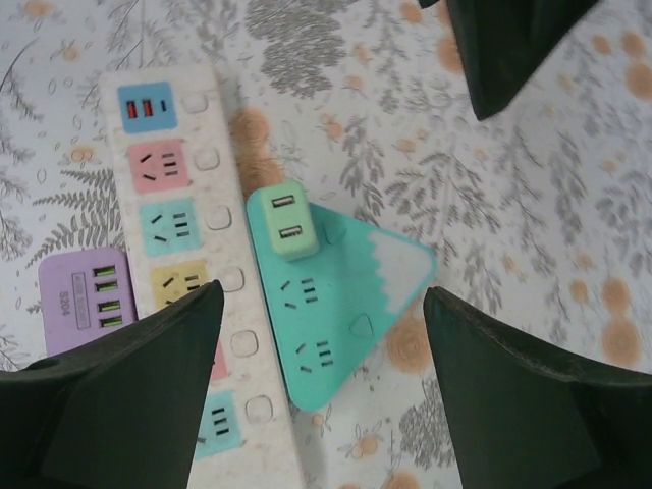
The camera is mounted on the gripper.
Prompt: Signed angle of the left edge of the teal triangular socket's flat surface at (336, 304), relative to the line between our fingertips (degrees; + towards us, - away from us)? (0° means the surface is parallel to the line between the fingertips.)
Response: 2

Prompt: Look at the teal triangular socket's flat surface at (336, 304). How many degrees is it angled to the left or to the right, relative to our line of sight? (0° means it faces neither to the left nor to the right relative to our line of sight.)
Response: right by 3°

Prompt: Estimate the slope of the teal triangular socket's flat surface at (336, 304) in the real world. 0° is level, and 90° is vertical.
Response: 10°

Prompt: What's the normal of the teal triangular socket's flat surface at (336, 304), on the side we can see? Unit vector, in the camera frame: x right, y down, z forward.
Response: [0.02, -0.11, -0.99]

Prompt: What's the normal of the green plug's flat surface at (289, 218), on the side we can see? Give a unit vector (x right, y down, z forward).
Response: [0.04, -0.12, -0.99]

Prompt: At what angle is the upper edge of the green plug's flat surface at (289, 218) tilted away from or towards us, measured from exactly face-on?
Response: away by 11°

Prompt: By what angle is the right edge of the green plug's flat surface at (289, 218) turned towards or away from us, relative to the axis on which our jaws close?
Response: away by 3°

